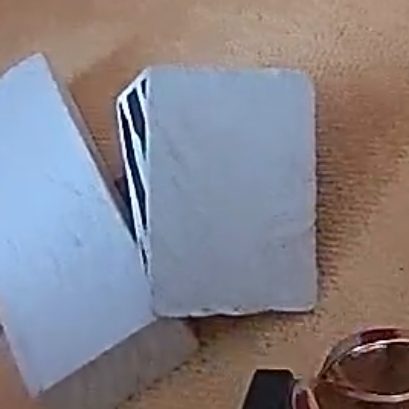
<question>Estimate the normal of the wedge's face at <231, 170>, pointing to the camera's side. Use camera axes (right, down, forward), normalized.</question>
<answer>[0.18, -0.04, -0.98]</answer>
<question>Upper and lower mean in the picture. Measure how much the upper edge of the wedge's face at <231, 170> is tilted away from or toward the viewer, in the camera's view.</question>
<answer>5° away</answer>
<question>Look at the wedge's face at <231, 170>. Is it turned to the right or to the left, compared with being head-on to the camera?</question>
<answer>right</answer>
